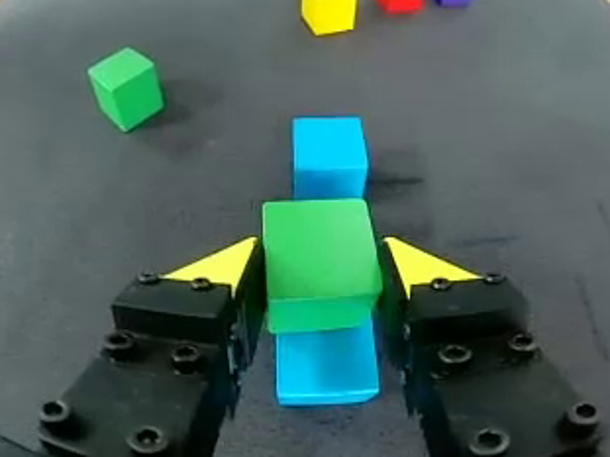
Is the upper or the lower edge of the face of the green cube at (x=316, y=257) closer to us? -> lower
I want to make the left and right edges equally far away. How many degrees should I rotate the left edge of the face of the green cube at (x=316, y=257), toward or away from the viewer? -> turn it away from the viewer by 2°
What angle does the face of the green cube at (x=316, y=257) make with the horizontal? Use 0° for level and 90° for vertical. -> 1°
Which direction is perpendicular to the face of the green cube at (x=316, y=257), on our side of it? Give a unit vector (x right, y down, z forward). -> (0.01, -0.53, -0.85)
